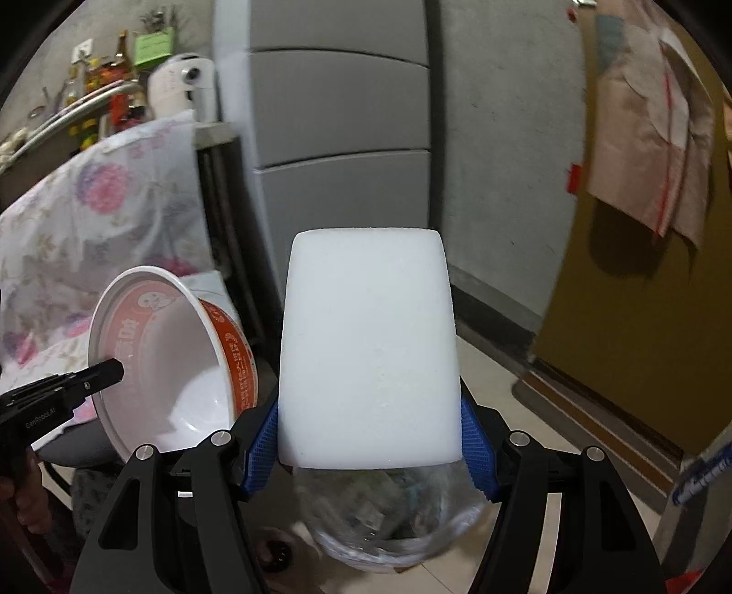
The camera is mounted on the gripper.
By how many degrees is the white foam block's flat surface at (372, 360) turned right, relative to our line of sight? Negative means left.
2
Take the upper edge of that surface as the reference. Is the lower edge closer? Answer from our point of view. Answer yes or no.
Yes
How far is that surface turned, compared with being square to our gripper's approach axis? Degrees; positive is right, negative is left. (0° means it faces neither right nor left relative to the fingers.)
1
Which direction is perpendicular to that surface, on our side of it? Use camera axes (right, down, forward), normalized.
(0.02, -0.41, -0.91)
